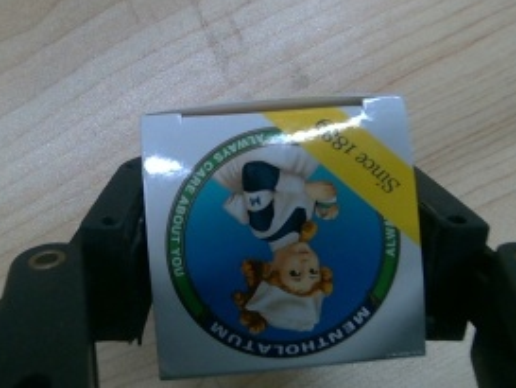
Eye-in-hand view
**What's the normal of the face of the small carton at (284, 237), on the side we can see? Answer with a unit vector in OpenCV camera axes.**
(0.11, 0.08, -0.99)

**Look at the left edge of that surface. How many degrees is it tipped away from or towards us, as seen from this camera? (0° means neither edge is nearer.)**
10° towards.

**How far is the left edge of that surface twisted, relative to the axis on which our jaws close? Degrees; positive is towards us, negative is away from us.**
1

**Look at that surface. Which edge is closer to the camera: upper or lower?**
Upper.

